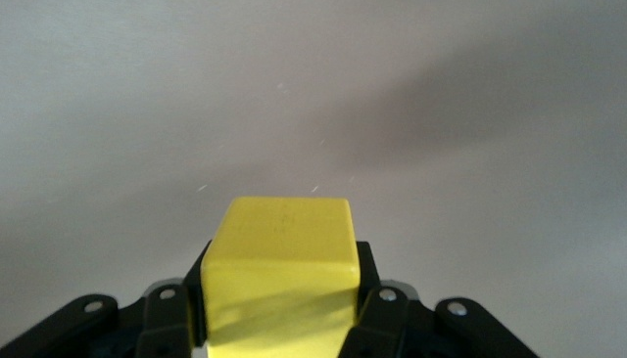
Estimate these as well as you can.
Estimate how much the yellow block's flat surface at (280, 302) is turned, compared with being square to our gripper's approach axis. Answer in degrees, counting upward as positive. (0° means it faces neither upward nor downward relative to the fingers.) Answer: -5
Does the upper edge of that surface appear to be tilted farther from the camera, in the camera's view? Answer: No.
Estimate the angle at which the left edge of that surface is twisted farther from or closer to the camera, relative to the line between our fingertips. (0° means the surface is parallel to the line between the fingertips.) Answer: 1° farther.
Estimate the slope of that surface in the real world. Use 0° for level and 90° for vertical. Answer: 10°.
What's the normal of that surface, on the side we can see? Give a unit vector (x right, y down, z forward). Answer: (-0.01, 0.34, -0.94)
